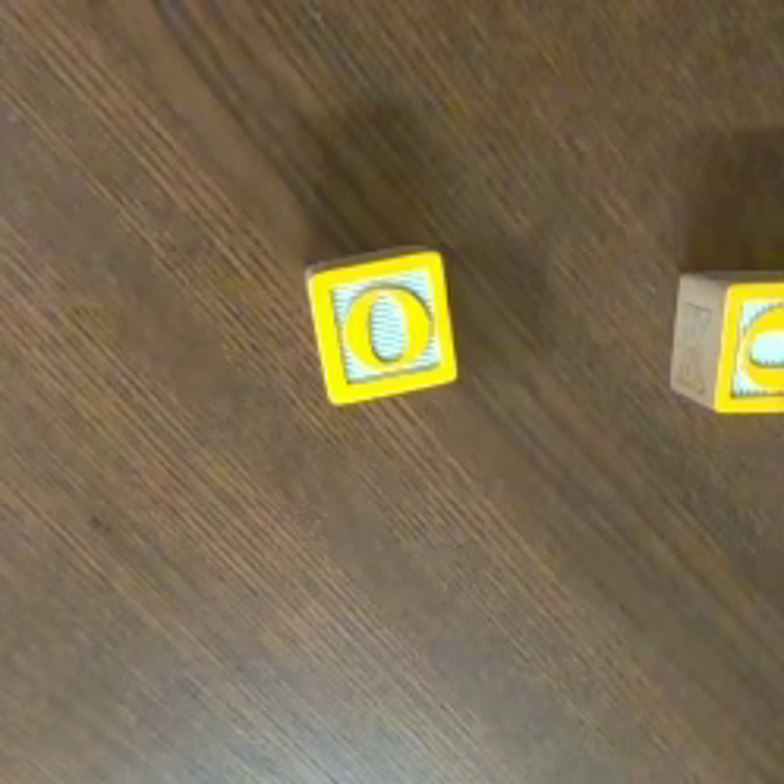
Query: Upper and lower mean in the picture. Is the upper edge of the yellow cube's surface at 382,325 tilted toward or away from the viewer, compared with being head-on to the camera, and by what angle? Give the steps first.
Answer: Normal (right, down, forward): [0.12, 0.20, -0.97]
Result: Toward by 8 deg
